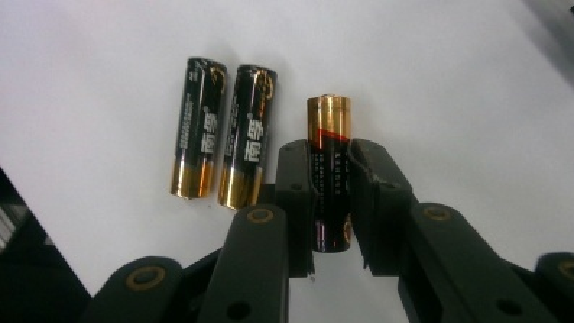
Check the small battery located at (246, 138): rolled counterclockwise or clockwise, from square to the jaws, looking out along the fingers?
CW

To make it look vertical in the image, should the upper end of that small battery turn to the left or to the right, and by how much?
Turn it 8° left

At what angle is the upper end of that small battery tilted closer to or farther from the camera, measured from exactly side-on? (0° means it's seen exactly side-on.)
3° closer

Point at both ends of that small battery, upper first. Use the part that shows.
(256, 66) and (237, 208)

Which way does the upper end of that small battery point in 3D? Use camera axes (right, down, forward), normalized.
[0.15, -0.98, -0.10]

